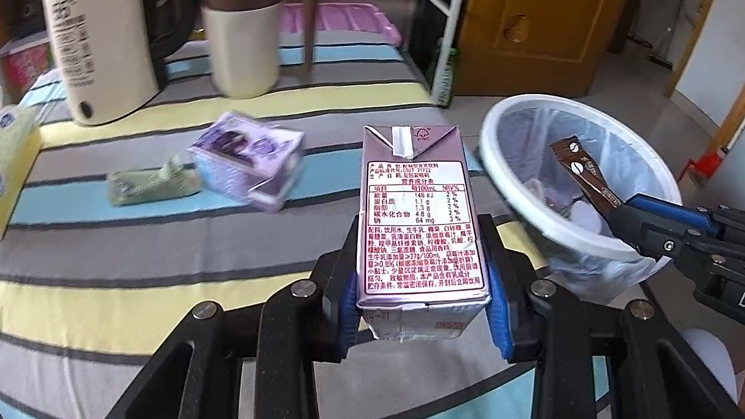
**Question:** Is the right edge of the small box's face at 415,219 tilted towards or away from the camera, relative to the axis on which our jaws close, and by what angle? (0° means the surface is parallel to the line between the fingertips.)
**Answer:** away from the camera by 4 degrees

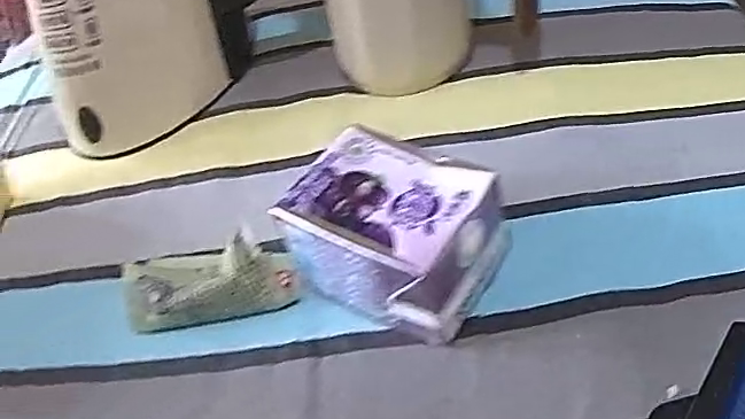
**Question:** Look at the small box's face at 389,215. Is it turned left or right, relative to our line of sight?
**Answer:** left

